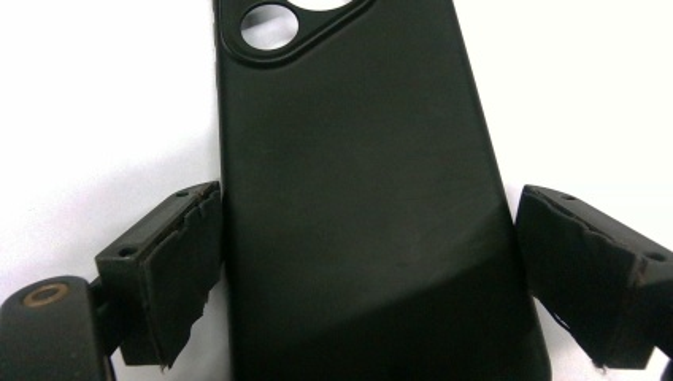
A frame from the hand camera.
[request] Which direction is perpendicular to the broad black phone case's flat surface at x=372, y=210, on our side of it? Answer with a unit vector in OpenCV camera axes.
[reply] (-0.02, -0.21, -0.98)
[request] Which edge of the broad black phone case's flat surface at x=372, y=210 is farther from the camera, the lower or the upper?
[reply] The upper edge.
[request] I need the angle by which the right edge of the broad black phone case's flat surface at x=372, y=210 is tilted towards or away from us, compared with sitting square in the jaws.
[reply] 1° towards us.
